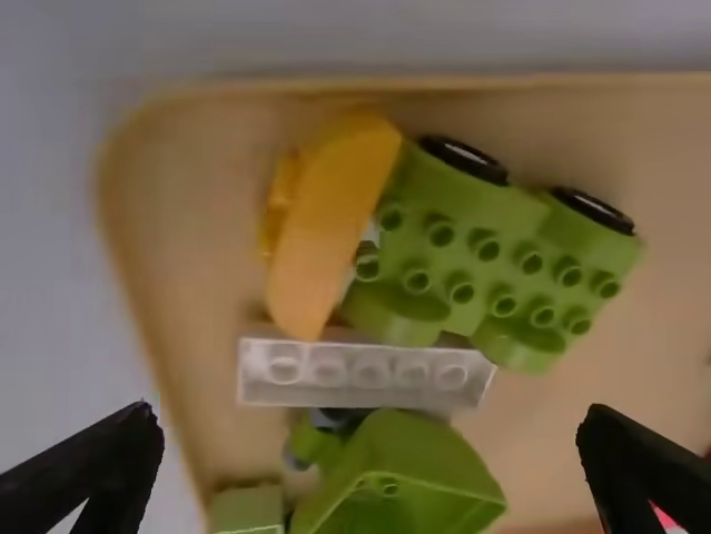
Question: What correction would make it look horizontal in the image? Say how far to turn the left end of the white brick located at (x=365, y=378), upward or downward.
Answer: Turn it down by 3 degrees.

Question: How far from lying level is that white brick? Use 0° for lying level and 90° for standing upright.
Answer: 1 degree.

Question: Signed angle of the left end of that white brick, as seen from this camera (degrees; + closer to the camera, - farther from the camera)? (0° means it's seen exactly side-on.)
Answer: 17

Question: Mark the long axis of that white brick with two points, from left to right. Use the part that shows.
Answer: (x=235, y=370) and (x=496, y=385)

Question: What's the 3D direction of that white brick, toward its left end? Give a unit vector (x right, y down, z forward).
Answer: (-0.97, -0.12, -0.22)

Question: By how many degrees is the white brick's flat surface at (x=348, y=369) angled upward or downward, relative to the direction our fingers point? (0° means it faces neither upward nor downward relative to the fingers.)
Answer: Up by 3 degrees.

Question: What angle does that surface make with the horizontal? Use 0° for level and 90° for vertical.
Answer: 8 degrees.

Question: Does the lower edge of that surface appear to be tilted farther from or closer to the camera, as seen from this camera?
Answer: Farther.

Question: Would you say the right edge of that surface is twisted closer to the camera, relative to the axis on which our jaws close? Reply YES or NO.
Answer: NO

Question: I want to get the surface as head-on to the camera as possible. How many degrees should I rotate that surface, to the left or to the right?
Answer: Turn it left by 10 degrees.

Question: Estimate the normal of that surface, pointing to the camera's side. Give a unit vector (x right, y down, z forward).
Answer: (0.15, 0.37, -0.92)

